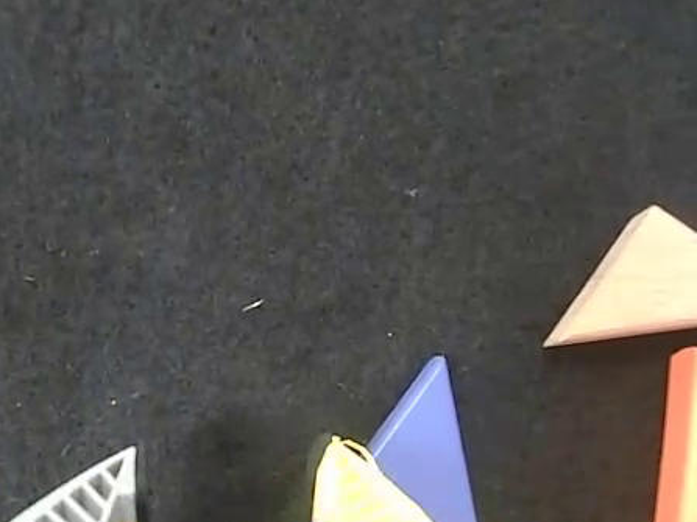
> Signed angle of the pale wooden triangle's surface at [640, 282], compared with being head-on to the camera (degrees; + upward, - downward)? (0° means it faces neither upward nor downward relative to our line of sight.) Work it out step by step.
Normal (right, down, forward): (0.03, -0.21, -0.98)
Result: 10
